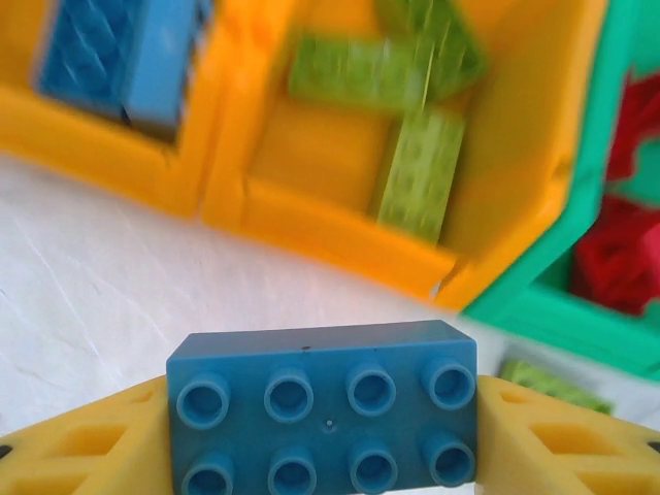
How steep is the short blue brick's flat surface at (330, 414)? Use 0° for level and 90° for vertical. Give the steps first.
Normal (right, down, forward): [0.12, 0.00, -0.99]
Up: [0.22, -0.06, -0.97]
Result: 7 deg.

